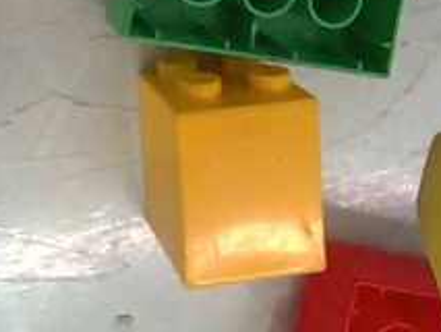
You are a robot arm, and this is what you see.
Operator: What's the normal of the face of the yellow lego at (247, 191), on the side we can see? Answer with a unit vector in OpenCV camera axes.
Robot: x=0.33, y=0.34, z=-0.88
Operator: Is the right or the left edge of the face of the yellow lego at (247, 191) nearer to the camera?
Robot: Left.
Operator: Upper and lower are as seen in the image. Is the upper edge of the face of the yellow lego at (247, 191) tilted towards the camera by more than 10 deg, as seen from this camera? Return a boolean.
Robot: True
